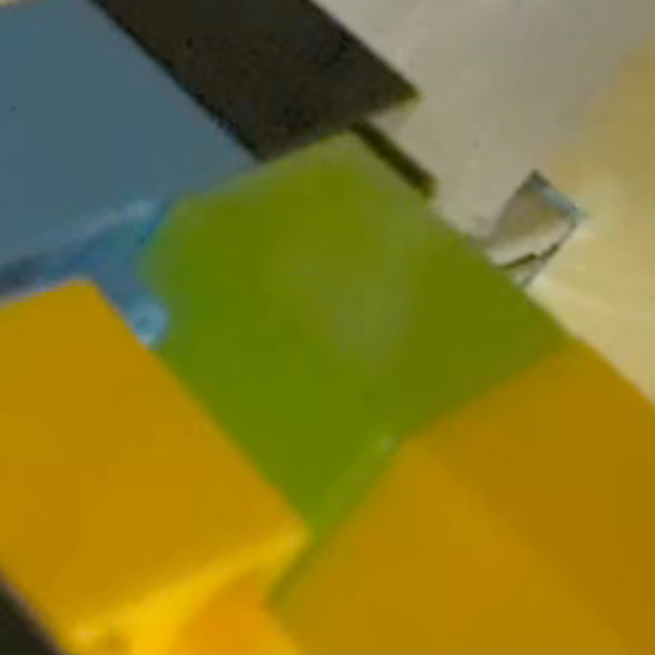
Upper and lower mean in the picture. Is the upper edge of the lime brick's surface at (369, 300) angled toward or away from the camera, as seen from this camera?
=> away from the camera
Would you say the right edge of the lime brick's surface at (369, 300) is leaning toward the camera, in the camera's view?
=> no
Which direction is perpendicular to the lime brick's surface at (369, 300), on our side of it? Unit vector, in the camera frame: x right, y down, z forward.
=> x=0.48, y=-0.62, z=-0.63
